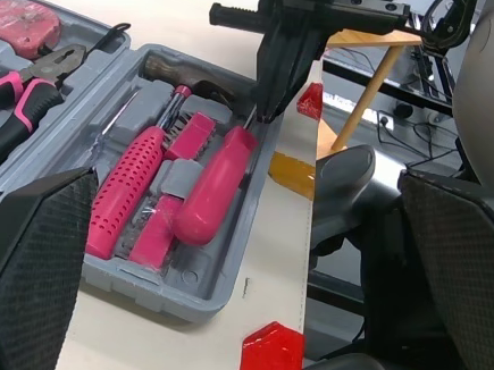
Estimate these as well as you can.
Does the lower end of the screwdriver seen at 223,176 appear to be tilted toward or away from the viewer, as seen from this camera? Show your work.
Ends: lower 186,244; upper 259,109
Axis, upper to lower (right, down, forward): x=-0.29, y=0.63, z=-0.72
Result: Toward.
